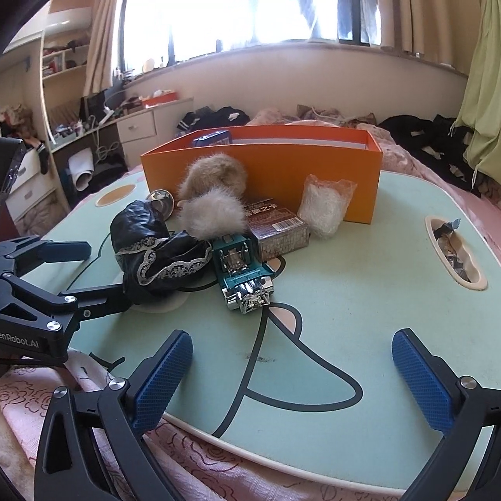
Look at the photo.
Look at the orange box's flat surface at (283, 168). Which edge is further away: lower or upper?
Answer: The lower edge
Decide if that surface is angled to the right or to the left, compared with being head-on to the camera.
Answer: To the left
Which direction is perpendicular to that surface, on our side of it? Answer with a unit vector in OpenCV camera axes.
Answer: x=-0.33, y=0.61, z=-0.72
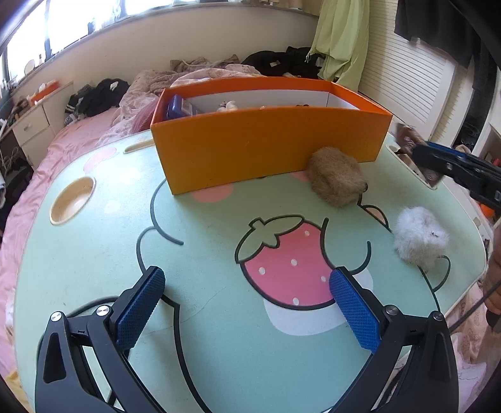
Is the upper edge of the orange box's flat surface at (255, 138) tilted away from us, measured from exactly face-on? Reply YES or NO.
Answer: NO
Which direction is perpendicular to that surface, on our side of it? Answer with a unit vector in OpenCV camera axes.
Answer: x=0.29, y=0.75, z=-0.60
